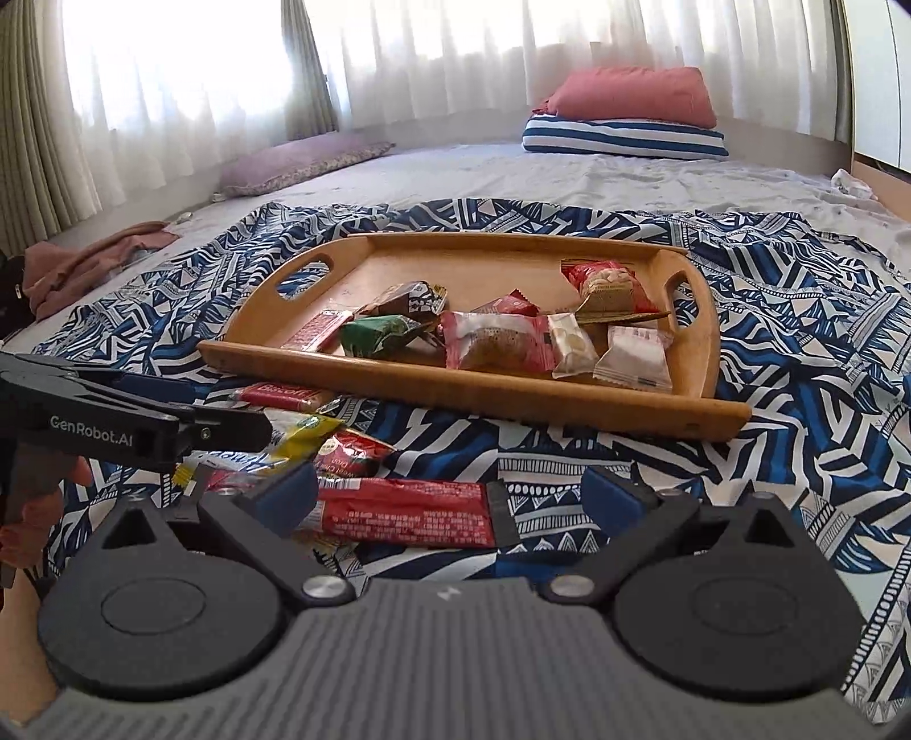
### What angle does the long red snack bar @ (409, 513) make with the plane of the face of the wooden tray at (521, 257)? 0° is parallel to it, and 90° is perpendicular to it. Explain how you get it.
Ends: right (519, 514); left (300, 505)
Axis, left to right (right, down, forward): x=1.00, y=0.04, z=0.07
Other normal: x=-0.10, y=-0.85, z=-0.52
Result: 10°

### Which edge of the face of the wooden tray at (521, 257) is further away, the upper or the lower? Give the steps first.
Normal (right, down, forward): x=-0.10, y=-0.85, z=-0.52
Result: upper

